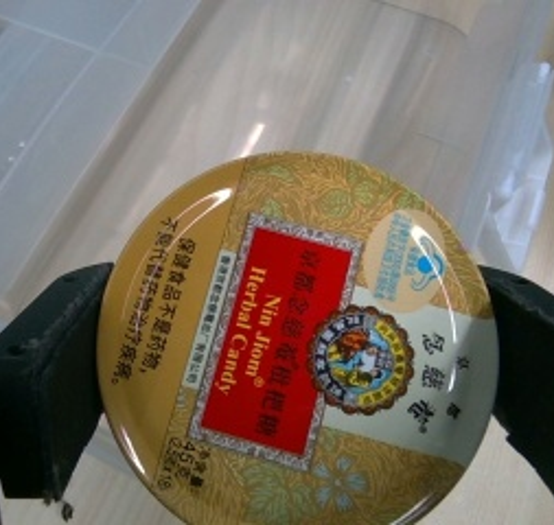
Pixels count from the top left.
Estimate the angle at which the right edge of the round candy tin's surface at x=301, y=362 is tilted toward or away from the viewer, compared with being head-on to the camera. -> 5 degrees away
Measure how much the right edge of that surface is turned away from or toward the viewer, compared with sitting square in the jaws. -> 1 degree toward
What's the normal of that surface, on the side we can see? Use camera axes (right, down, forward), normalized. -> (0.04, -0.12, -0.99)
